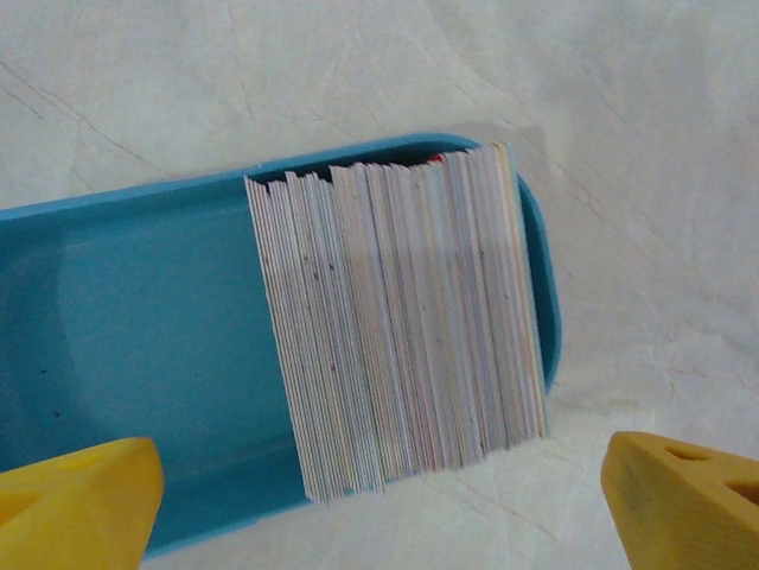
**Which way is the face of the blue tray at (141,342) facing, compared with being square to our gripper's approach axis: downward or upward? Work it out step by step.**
Normal (right, down, forward): (0.21, 0.06, -0.98)
Fingers: (-0.01, -0.44, 0.90)
Result: up

